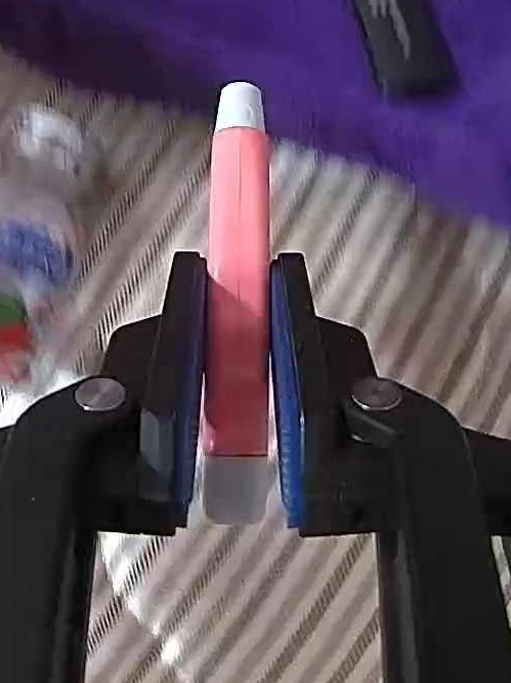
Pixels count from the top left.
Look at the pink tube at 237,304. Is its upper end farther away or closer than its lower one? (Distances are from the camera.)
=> Farther away
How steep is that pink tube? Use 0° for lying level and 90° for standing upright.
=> 3 deg
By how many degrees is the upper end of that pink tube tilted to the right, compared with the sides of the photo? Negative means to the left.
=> 0
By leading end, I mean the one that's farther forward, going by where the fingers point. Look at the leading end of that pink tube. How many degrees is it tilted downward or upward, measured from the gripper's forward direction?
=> 45 deg up
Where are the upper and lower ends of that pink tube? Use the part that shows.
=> 239,82 and 236,523
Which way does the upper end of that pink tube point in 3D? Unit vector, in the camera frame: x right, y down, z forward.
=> [0.00, -0.99, 0.17]
